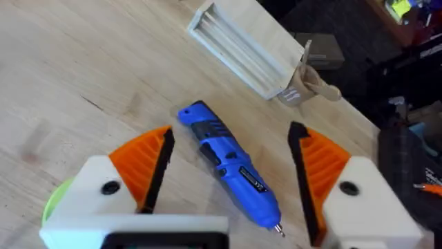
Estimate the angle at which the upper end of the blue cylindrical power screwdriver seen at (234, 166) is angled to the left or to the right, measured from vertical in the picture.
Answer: 35 deg left.
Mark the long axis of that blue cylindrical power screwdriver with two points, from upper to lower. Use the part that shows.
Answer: (190, 103) and (284, 236)
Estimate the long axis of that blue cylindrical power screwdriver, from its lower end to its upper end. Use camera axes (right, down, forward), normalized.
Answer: x=-0.58, y=-0.81, z=0.05
